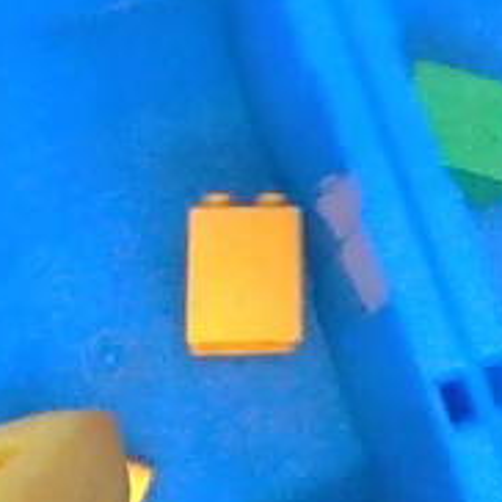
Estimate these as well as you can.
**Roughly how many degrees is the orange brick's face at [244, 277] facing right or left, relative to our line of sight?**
1 degree left

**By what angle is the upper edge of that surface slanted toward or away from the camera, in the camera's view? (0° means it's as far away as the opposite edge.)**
6 degrees away

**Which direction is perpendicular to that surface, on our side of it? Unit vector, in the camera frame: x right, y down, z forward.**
(-0.02, -0.13, -0.99)

